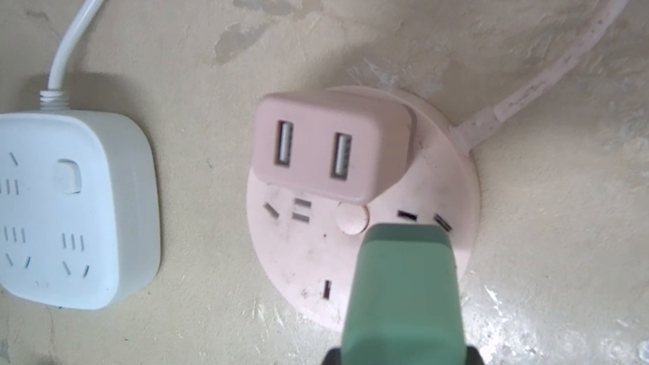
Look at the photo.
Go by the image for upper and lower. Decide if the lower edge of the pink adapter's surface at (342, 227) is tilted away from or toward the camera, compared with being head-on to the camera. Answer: Away.
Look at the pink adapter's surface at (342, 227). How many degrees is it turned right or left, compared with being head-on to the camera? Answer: 24 degrees left.
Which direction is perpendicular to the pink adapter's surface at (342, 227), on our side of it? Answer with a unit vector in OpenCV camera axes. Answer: (-0.43, 0.20, -0.88)
